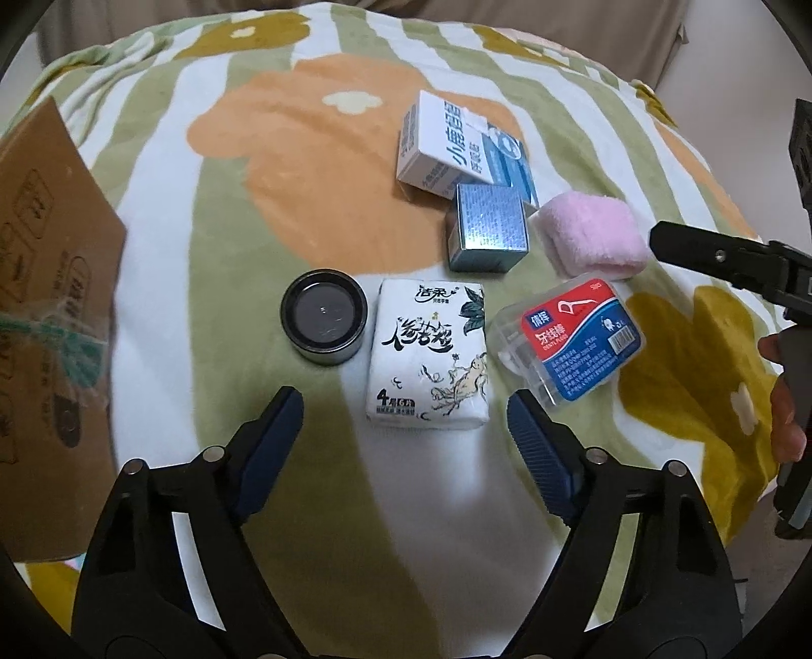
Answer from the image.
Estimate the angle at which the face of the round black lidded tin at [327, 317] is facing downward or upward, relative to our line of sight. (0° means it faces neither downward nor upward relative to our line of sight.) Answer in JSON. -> {"direction": "up", "degrees": 14}
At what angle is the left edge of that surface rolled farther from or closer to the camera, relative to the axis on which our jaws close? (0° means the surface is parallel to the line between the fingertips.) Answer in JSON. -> {"direction": "closer", "degrees": 13}
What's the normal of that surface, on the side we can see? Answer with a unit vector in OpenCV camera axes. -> (0.23, -0.20, -0.95)
